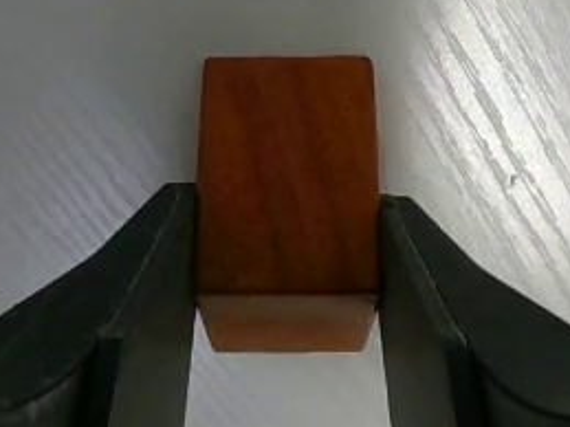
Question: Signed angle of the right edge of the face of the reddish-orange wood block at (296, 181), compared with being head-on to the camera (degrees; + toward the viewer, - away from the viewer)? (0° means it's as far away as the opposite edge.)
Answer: -2

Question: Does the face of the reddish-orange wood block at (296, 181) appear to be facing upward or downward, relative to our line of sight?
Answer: Up

